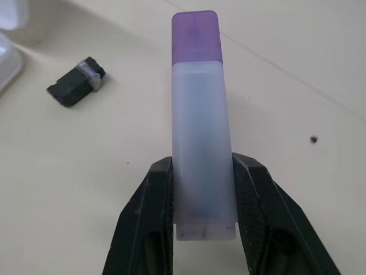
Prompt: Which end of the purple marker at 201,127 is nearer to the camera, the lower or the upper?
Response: lower

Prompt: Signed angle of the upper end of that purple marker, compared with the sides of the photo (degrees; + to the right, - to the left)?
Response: -3

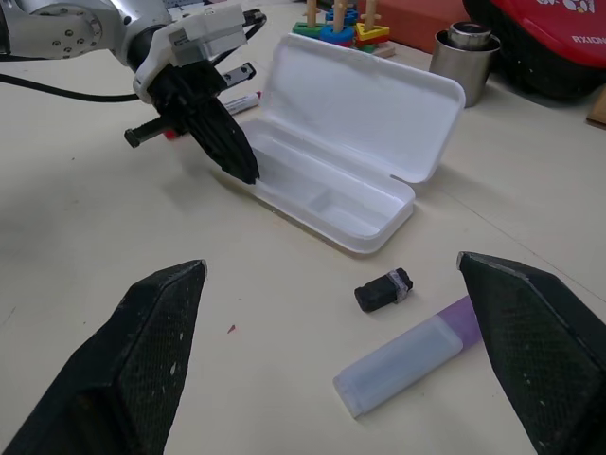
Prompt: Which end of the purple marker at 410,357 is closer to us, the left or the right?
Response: left

